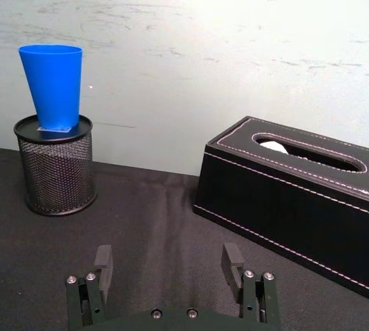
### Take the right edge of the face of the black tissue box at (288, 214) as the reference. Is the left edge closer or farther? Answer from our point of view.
Farther

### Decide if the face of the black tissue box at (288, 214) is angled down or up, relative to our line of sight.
Down

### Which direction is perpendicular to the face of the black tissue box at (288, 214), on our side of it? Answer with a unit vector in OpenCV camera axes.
x=-0.51, y=0.40, z=-0.76

